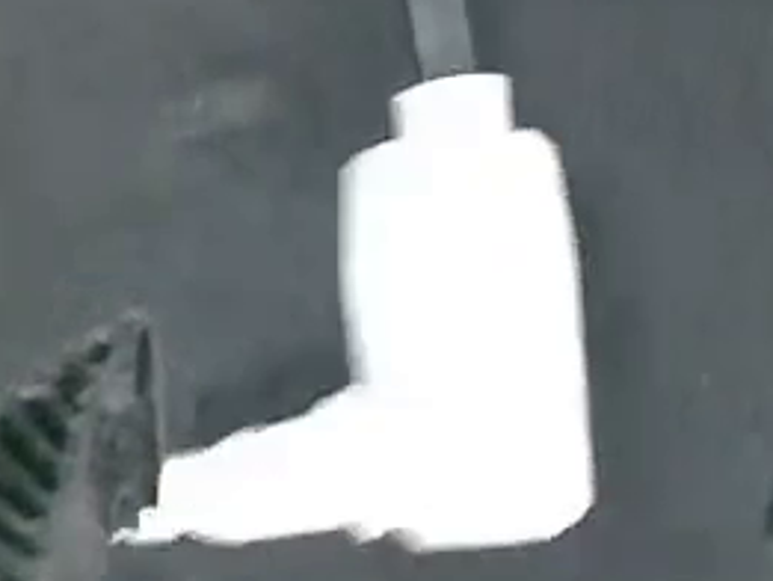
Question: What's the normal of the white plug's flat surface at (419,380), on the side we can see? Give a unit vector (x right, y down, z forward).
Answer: (0.02, 0.16, -0.99)

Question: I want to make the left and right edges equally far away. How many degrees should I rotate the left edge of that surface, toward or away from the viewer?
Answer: Turn it away from the viewer by 3°

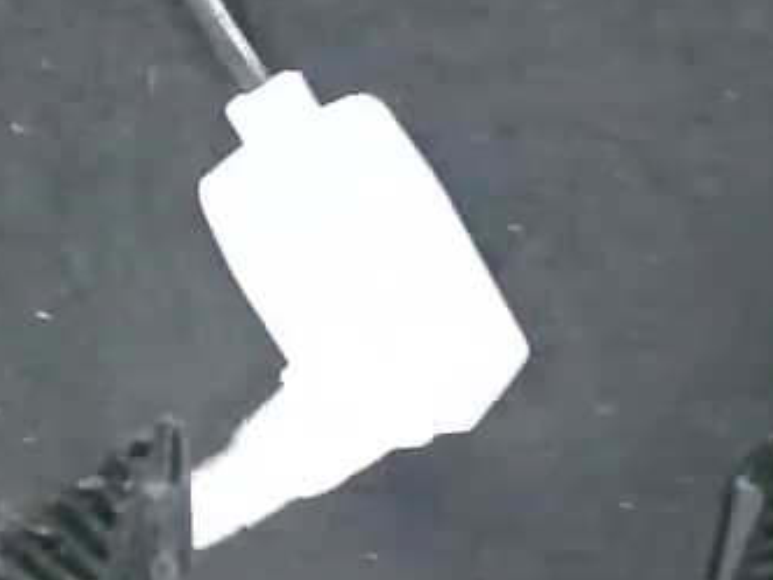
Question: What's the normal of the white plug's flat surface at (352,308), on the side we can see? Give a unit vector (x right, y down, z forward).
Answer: (0.02, 0.46, -0.89)

